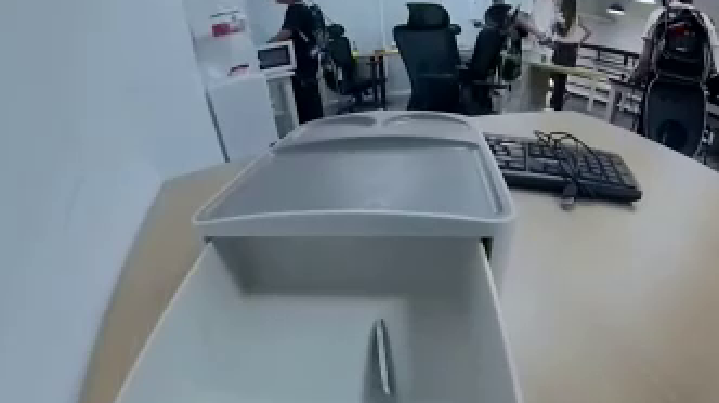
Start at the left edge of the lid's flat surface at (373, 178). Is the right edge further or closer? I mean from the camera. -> closer
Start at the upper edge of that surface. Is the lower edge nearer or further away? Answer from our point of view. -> nearer
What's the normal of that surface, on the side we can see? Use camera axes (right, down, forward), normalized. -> [-0.10, -0.90, -0.43]
